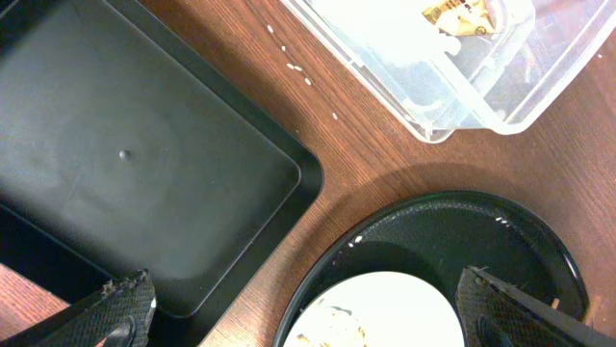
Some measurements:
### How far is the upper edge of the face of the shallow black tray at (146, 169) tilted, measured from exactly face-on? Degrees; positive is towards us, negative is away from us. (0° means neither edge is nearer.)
2

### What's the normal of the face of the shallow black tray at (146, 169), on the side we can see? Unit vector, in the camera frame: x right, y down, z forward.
x=0.23, y=0.04, z=-0.97

